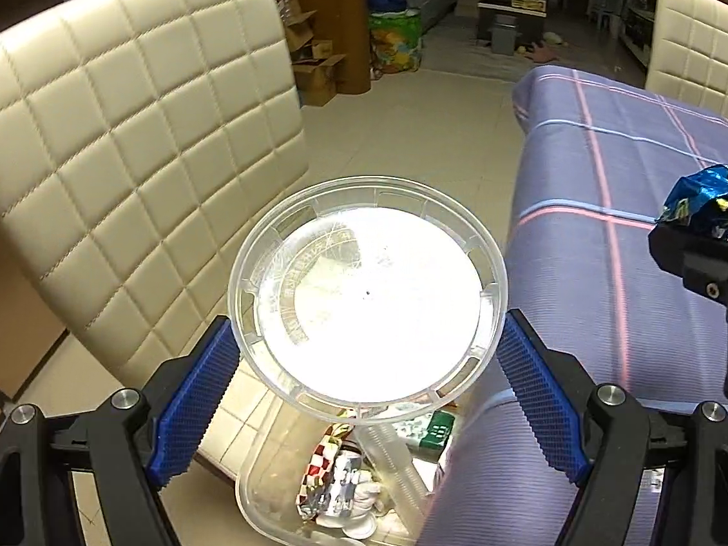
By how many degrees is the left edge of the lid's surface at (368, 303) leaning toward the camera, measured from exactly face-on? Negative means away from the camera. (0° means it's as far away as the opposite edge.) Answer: -4
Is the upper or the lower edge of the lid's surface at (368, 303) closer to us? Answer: lower
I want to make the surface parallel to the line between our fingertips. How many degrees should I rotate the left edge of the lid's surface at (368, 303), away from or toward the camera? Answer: turn it 5 deg toward the camera
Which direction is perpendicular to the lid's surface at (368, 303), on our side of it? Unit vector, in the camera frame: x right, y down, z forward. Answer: (-0.08, -0.43, -0.90)
